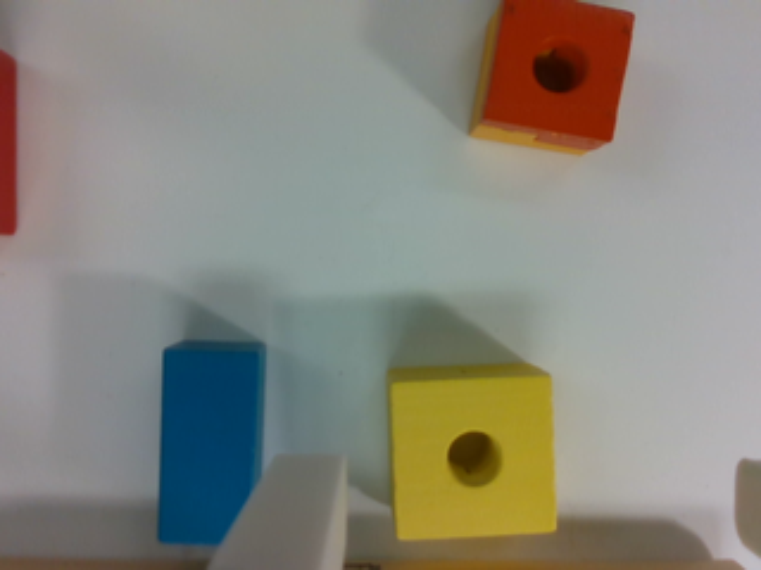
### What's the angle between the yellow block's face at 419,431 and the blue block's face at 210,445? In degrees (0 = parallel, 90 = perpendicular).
1°

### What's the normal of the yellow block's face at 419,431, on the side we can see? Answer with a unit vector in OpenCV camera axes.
[0.03, 0.03, -1.00]

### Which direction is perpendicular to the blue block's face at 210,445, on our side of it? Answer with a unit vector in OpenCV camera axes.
[0.04, 0.04, -1.00]

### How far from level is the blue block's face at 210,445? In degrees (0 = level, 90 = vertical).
1°

